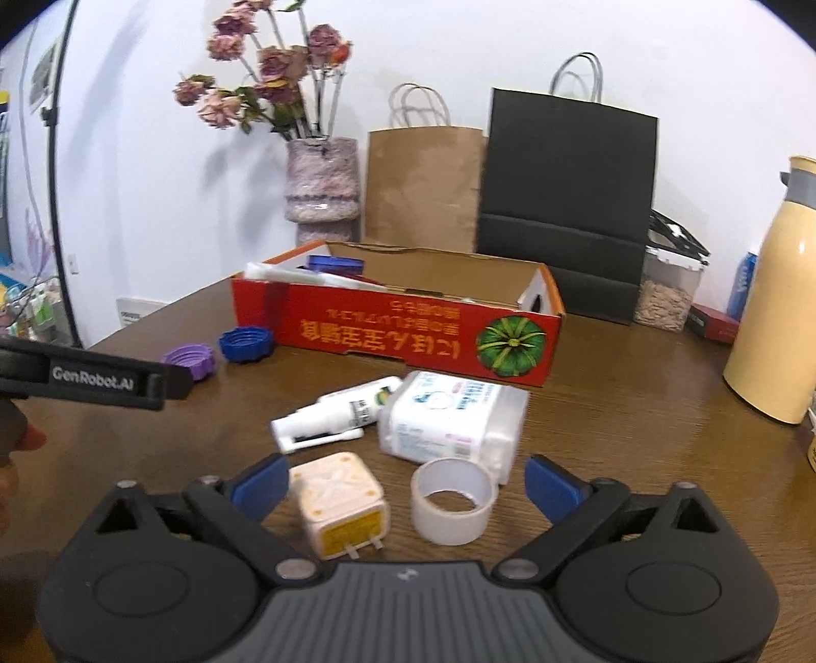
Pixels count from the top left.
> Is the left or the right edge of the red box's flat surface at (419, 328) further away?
left
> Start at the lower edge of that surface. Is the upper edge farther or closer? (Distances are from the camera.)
closer
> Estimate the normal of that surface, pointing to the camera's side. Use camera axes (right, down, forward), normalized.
x=-0.25, y=0.42, z=-0.87
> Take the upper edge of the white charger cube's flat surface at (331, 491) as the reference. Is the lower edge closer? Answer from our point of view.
yes
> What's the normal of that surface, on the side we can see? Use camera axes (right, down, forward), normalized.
x=0.04, y=-0.92, z=-0.39
